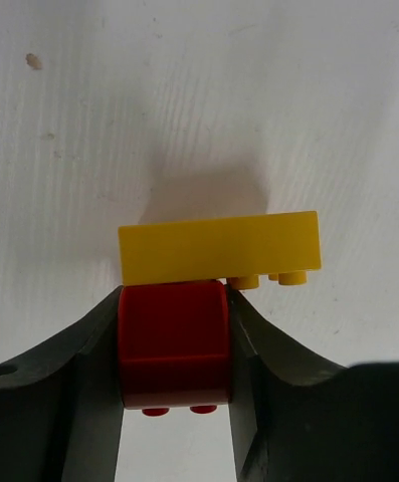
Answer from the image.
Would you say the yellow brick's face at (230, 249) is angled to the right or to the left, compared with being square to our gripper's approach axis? Right
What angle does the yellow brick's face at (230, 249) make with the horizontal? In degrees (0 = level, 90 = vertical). 20°
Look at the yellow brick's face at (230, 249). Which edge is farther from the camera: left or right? Right
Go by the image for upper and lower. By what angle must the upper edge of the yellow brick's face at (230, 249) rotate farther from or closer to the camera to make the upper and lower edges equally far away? Turn it farther from the camera by 6°
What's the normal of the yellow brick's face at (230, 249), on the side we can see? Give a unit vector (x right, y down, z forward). [0.12, 0.08, -0.99]
